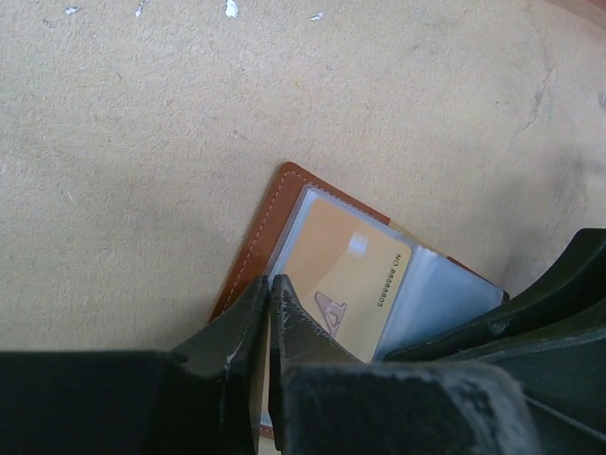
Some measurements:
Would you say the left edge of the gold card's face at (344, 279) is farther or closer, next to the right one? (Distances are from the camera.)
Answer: Closer.
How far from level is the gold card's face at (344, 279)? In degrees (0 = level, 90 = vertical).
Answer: 5°.
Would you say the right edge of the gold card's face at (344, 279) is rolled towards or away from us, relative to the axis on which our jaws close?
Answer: Away from us.
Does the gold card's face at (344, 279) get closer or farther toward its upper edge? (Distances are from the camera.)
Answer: Closer.
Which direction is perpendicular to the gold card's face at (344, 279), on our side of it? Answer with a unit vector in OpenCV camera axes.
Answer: [0.40, 0.08, -0.91]
